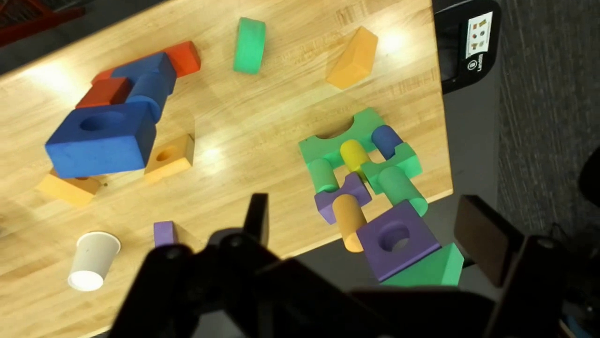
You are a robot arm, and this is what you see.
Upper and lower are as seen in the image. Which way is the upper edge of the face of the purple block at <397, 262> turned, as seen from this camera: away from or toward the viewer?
Away.
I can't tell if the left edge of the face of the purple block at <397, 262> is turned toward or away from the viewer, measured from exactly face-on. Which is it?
Away.
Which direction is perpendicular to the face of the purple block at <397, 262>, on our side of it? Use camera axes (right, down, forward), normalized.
[-0.59, -0.60, -0.54]
